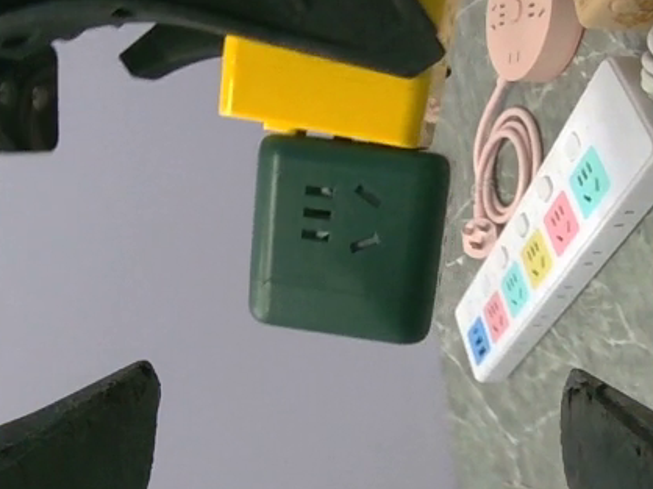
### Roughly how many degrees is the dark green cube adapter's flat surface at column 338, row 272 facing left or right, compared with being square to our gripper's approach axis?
Left by 8°.

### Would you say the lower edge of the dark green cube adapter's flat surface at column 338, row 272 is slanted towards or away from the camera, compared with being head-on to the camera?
Away.

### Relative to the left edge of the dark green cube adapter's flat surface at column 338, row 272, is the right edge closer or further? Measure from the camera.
Closer.

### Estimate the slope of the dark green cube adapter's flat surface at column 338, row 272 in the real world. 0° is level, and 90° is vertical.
66°.

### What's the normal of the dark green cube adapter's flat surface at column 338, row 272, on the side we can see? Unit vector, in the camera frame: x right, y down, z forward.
(-0.19, 0.11, -0.97)

